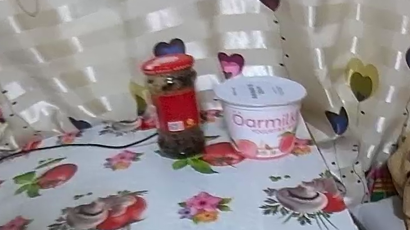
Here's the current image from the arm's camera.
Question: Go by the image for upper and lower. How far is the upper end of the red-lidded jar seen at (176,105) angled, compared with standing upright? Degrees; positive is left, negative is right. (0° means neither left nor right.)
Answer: 0

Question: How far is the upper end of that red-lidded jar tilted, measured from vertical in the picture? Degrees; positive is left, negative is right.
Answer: 10

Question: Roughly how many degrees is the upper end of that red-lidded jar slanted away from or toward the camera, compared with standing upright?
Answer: toward by 1 degree

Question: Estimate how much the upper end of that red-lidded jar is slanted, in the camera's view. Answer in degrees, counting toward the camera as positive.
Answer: 22

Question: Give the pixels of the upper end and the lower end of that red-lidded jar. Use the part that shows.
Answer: (167,54) and (185,157)

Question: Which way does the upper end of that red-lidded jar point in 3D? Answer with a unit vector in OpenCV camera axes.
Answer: [-0.10, -0.91, -0.39]

